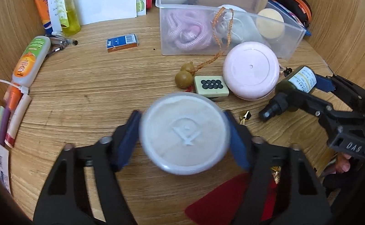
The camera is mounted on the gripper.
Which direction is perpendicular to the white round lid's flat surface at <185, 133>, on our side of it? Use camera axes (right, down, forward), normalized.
x=0.10, y=-0.47, z=-0.88
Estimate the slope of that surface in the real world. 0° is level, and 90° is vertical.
1°
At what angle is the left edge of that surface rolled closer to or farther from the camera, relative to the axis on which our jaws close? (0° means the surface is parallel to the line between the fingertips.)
closer by 5°
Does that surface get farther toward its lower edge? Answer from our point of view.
nope
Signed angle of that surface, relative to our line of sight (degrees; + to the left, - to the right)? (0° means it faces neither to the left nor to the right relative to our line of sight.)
-7
